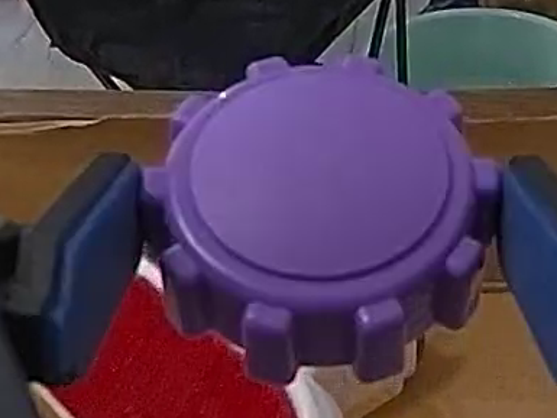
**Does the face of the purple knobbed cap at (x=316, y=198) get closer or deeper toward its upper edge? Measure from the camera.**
Deeper.

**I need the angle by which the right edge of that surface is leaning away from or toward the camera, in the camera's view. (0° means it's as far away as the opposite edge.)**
0 deg.

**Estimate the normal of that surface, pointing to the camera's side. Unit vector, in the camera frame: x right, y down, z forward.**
x=-0.03, y=-0.52, z=-0.85

